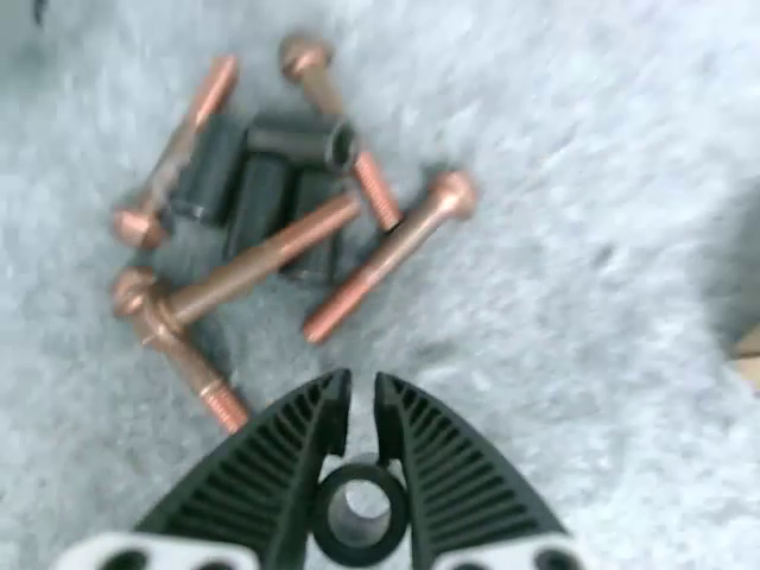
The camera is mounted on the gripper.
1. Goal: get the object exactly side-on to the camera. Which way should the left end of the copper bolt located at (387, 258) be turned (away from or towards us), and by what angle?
turn it 7 deg away from us
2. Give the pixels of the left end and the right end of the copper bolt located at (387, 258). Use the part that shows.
(306, 338) and (469, 177)
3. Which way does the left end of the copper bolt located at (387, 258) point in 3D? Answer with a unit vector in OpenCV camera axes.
x=-0.71, y=0.70, z=-0.07
